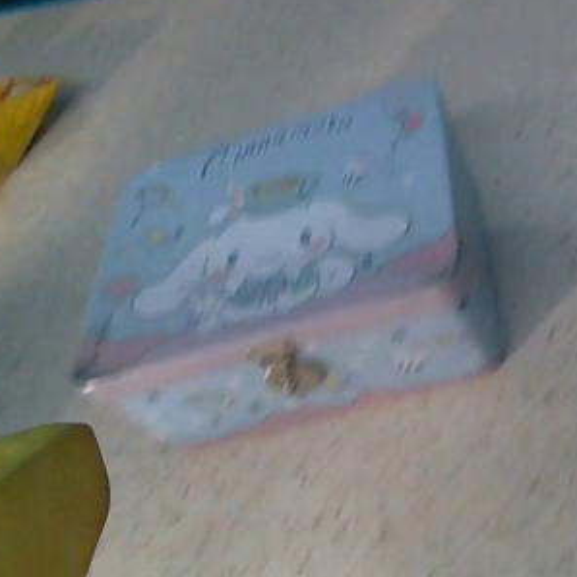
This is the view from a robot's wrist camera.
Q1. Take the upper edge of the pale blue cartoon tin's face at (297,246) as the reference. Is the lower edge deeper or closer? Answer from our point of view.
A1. Closer.

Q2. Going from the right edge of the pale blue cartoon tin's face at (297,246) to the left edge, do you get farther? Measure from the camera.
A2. Yes.

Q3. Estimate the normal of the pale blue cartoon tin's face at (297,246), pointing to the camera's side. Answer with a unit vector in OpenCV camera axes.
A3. [-0.45, -0.54, -0.71]

